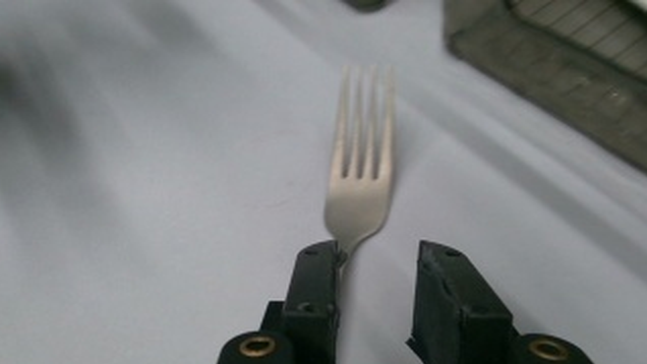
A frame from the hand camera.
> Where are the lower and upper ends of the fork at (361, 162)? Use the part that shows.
(349, 253) and (374, 65)
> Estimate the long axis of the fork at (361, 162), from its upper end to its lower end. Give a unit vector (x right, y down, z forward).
[-0.14, 0.80, -0.58]
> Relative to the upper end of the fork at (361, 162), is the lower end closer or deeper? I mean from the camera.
Closer
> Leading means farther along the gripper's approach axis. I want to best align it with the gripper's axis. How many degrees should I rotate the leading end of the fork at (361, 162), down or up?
Turn it down by 44°
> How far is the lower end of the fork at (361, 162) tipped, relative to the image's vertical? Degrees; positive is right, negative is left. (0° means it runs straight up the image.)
-7
